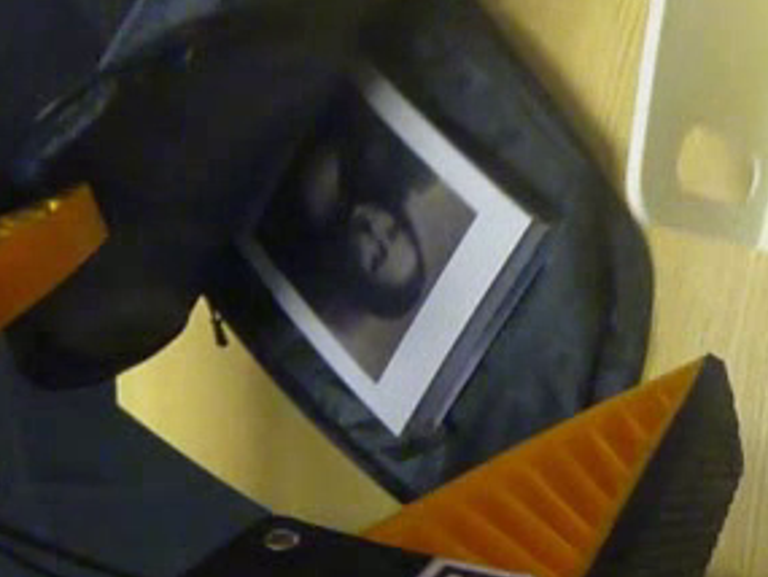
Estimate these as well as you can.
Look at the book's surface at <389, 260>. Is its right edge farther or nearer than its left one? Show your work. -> Normal (right, down, forward): x=-0.70, y=0.07, z=-0.71
Result: Nearer
